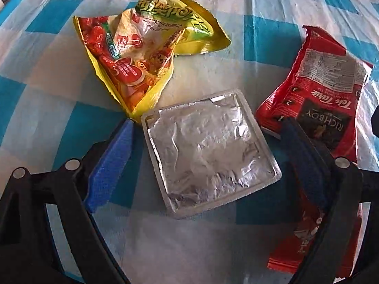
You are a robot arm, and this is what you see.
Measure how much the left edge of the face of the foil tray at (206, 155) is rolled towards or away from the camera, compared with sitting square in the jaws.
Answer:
towards by 4°
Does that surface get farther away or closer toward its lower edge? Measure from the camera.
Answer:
closer
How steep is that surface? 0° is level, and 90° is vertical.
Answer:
1°
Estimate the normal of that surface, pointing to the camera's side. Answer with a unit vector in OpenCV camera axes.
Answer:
x=0.00, y=-0.31, z=-0.95
